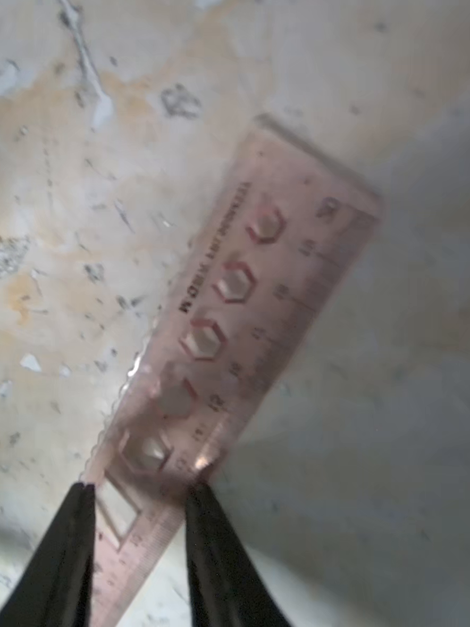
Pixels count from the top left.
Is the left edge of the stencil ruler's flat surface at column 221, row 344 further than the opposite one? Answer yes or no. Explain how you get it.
Normal (right, down, forward): x=-0.13, y=0.21, z=-0.97
Result: yes
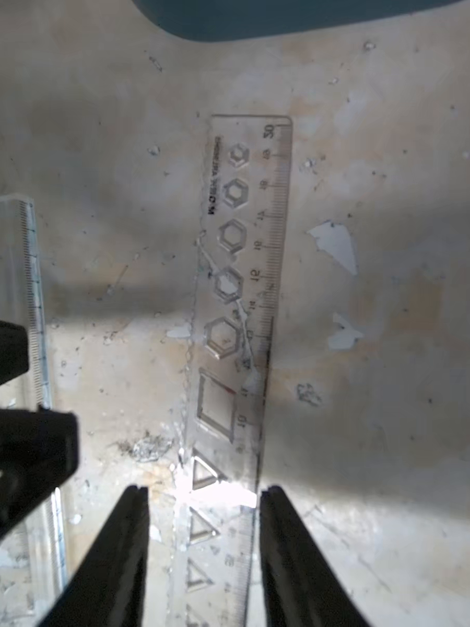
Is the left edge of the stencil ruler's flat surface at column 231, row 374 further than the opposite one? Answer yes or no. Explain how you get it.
Normal (right, down, forward): x=-0.13, y=0.04, z=-0.99
Result: yes
